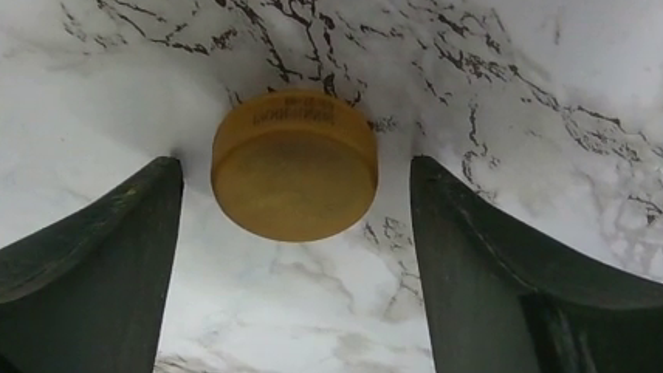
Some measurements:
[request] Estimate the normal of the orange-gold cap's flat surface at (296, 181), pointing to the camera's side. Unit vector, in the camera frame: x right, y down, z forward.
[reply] [0.03, 0.67, -0.74]
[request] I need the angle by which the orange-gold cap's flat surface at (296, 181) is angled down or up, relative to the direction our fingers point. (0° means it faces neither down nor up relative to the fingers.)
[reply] 17° up
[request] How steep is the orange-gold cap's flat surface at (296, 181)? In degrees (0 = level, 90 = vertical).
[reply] 3°
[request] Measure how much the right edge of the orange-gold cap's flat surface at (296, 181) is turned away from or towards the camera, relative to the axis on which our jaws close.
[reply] 0°
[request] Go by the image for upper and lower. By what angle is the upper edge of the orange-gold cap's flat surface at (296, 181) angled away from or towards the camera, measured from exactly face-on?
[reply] 42° towards
